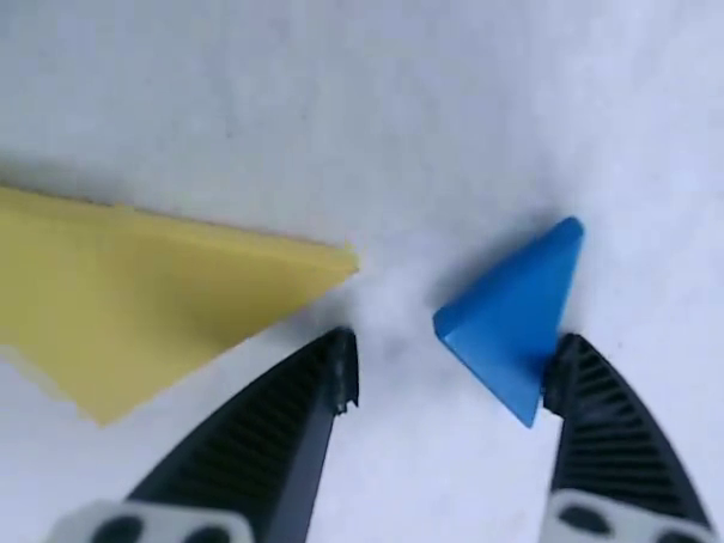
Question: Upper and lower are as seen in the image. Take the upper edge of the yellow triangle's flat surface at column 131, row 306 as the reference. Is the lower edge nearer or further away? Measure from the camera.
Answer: Further away

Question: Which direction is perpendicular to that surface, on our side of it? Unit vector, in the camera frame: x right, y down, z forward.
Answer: (-0.05, 0.44, -0.90)

